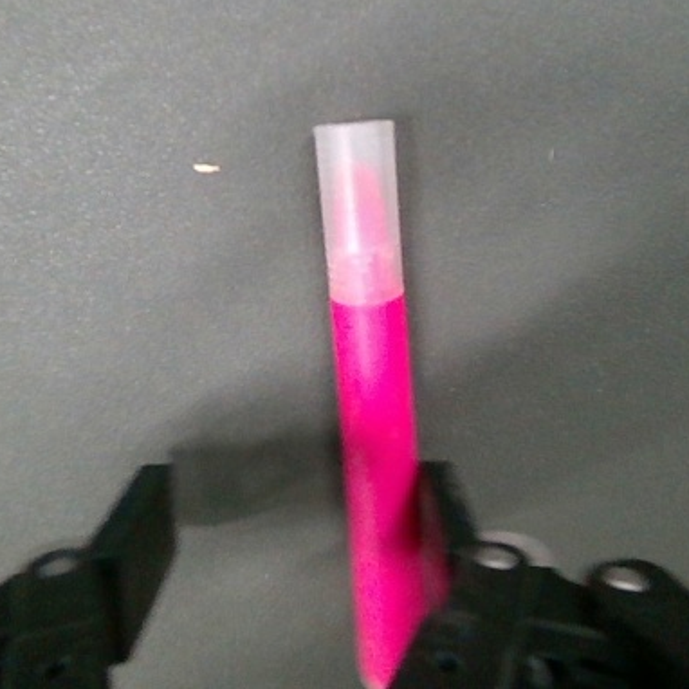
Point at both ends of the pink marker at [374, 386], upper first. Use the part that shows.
[351, 122] and [401, 686]
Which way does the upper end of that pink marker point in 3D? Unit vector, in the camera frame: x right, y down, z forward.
[-0.09, -0.97, -0.24]
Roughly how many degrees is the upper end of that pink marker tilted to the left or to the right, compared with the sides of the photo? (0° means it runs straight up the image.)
Left by 5°
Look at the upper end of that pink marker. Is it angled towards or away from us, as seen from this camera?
Towards
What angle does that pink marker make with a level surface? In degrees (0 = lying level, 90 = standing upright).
5°
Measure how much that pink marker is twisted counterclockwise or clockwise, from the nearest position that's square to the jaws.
CCW by 4°
